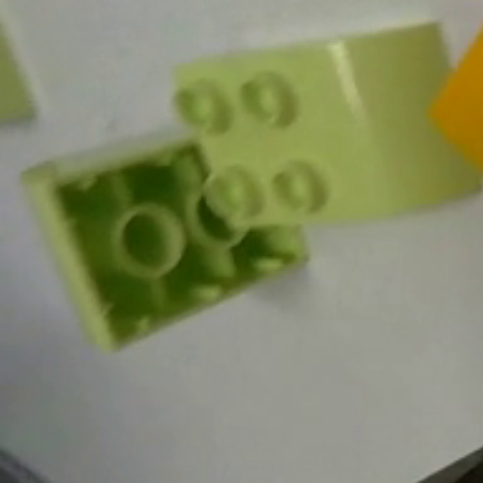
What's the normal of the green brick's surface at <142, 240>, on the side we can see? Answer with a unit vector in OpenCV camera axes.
x=0.68, y=0.00, z=-0.73

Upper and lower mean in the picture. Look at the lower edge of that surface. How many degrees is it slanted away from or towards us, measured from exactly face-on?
0°

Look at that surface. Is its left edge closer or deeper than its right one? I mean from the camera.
closer

